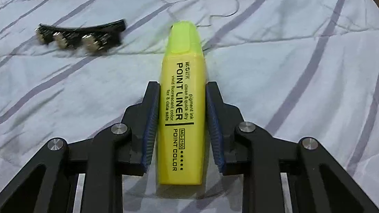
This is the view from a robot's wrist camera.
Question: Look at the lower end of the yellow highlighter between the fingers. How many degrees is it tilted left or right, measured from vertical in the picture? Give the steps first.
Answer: Ends: lower (179, 184); upper (184, 21)
Result: left by 2°

